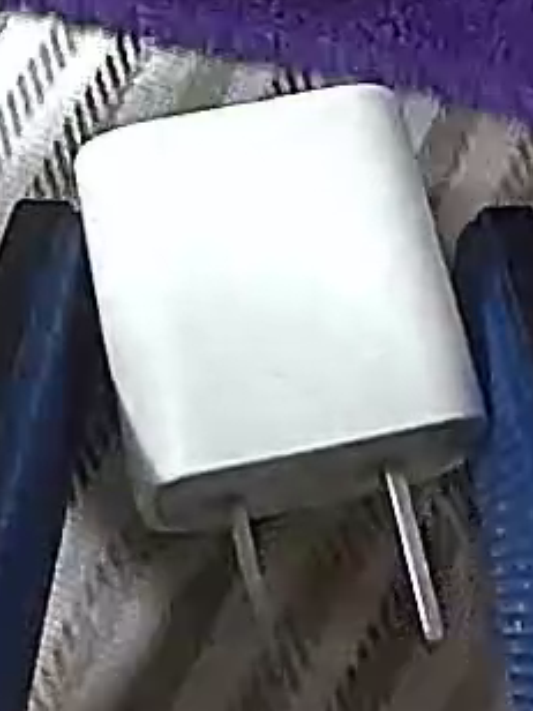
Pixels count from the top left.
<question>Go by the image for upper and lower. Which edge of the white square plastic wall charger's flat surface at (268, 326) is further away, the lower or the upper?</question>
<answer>the upper edge</answer>
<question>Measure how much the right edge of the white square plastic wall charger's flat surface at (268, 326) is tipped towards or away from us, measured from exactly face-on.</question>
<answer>away from us by 1 deg</answer>
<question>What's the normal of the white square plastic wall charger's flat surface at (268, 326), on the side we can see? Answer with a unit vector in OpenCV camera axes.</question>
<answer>(0.02, -0.22, -0.98)</answer>
